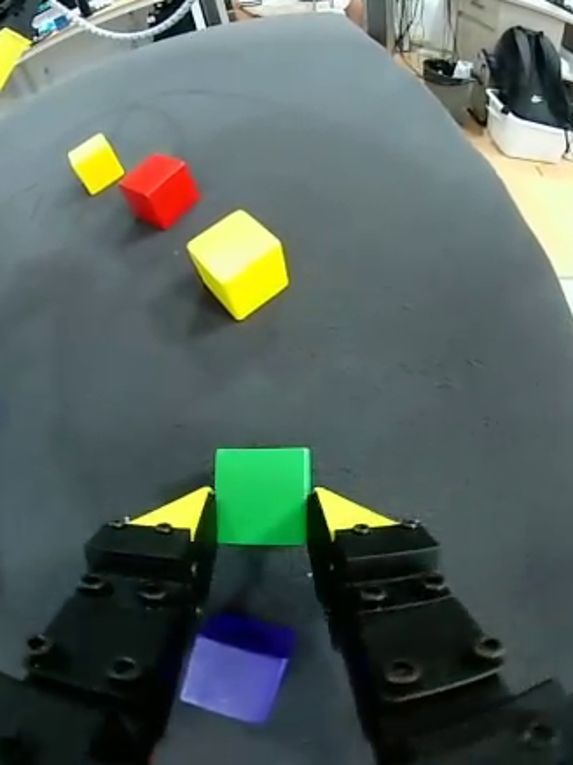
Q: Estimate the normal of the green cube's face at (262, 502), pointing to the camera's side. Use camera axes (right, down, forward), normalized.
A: (-0.04, -0.32, -0.95)
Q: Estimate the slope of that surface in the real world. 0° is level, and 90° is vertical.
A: 4°.
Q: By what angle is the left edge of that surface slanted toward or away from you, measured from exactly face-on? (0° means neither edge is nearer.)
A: 6° away.
